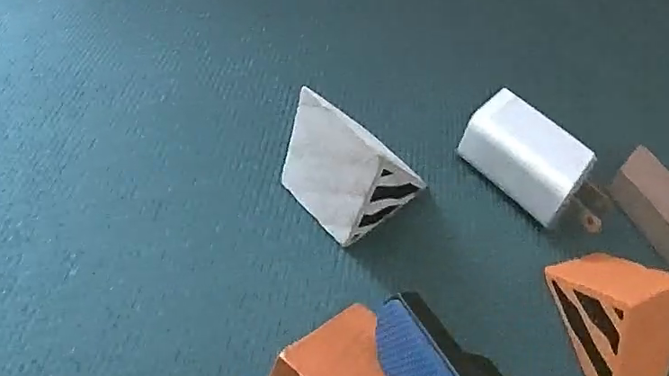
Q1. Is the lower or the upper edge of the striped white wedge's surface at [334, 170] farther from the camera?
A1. Lower.

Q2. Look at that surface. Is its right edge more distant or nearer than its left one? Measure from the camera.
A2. Nearer.

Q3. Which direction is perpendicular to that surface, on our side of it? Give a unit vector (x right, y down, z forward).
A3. [-0.72, 0.41, -0.56]

